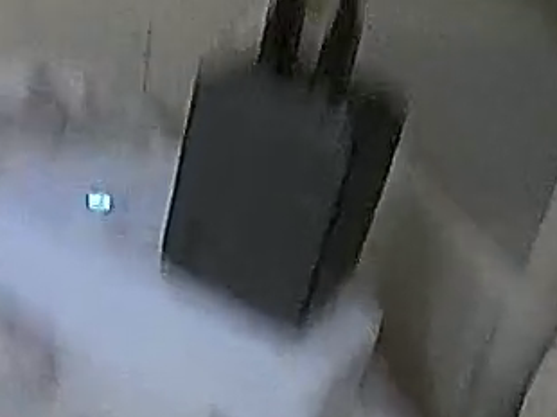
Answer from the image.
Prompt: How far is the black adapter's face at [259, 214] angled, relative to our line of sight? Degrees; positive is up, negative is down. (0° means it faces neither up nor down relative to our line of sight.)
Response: -26

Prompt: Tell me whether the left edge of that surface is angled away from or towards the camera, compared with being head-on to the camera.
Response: away from the camera

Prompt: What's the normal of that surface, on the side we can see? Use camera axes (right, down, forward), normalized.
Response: [-0.35, 0.40, -0.85]

